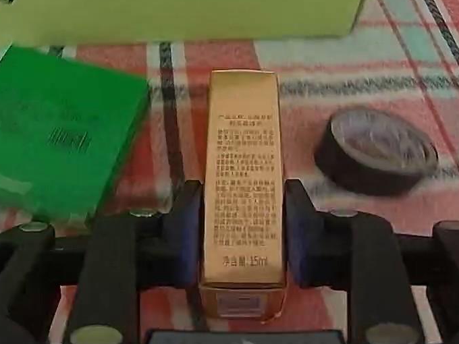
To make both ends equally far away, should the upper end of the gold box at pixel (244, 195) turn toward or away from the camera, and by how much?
Turn it toward the camera by 37°
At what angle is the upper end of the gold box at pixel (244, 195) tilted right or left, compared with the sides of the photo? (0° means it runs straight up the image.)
Right by 1°
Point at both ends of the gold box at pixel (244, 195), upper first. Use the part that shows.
(247, 70) and (242, 319)
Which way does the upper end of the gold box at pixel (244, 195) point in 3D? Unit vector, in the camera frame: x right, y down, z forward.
(0.04, -0.79, 0.61)
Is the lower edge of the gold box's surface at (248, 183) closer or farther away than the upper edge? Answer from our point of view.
Closer
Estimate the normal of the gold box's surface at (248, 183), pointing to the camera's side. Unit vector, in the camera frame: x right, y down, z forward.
(-0.02, -0.61, -0.79)
